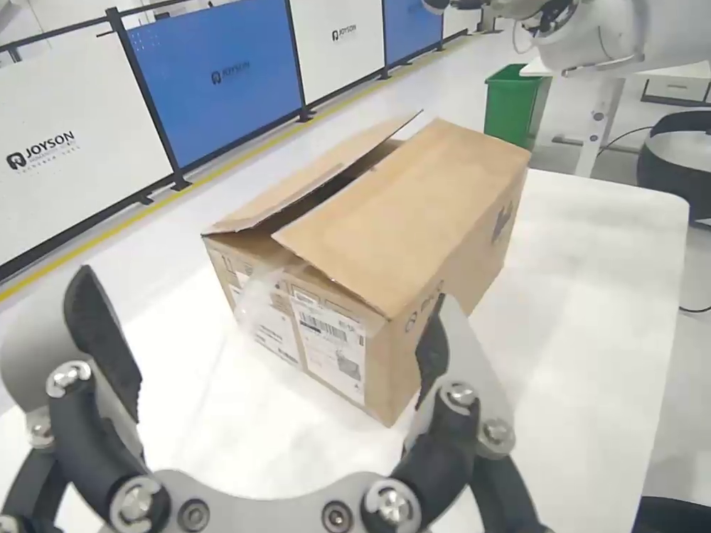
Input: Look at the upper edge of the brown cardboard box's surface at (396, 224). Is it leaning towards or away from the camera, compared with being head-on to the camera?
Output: Away from the camera.
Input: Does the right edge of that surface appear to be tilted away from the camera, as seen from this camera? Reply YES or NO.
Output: YES
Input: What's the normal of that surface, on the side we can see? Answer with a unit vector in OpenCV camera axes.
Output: [0.13, -0.68, -0.73]
